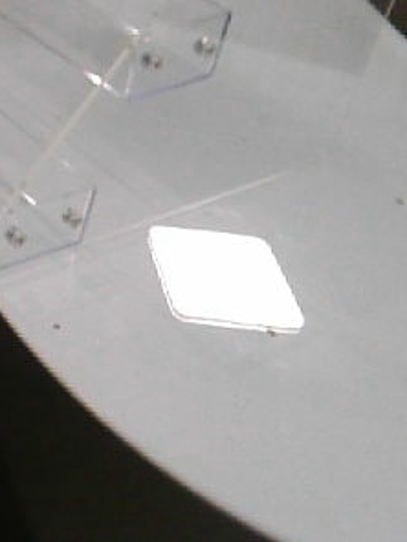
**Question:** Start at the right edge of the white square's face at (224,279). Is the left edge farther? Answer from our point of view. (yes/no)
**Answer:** No

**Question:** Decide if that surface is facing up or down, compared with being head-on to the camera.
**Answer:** Up

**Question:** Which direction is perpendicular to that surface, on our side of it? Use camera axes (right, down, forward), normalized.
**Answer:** [0.29, -0.76, -0.58]

